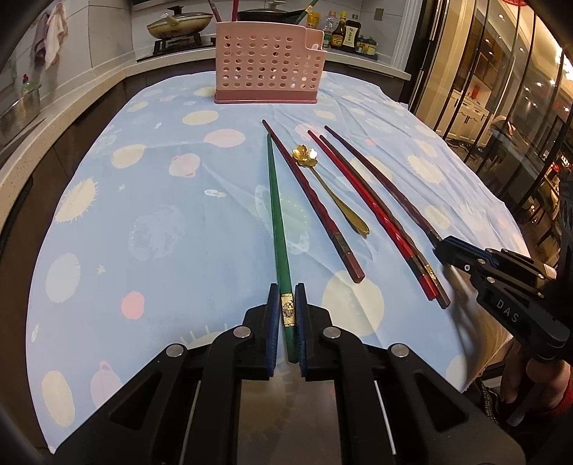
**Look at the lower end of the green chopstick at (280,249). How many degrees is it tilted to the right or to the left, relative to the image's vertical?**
Right by 6°.

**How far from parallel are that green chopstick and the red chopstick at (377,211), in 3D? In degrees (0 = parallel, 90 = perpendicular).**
15°.

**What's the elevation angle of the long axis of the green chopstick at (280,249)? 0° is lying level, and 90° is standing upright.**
3°.

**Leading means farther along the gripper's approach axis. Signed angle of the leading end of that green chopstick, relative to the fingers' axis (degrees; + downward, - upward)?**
-35

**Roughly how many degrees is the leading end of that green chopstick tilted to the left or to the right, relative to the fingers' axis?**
Left by 7°.

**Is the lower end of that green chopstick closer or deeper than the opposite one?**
Closer.

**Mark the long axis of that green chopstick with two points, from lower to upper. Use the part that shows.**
(294,363) and (268,134)

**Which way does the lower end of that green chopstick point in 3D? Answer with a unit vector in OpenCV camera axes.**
(0.11, 0.77, -0.63)

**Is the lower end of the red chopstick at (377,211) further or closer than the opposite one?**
Closer.

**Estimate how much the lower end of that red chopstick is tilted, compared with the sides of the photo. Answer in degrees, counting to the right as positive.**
37

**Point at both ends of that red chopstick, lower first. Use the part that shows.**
(435,298) and (308,130)

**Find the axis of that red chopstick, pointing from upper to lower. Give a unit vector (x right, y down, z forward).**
(0.35, 0.76, -0.54)

